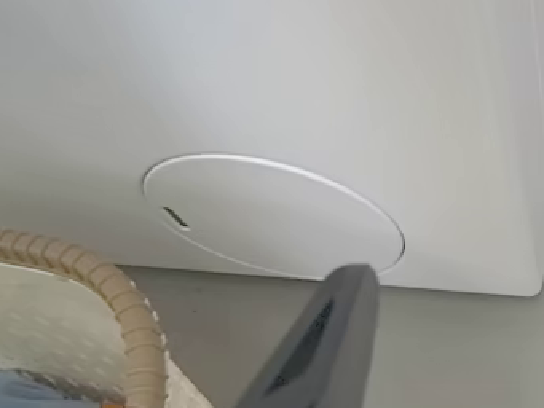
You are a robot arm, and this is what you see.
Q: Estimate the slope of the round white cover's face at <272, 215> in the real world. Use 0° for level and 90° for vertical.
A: 89°
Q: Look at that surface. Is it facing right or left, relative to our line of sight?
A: left
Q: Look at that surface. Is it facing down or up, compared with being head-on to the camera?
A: down
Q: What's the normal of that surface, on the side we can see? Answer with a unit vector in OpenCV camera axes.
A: (-0.28, 0.86, -0.42)
